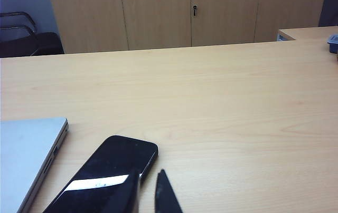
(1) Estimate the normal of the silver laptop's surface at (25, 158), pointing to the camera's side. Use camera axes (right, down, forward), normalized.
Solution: (-0.05, -0.84, -0.54)
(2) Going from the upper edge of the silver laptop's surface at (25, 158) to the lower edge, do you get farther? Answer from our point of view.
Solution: no
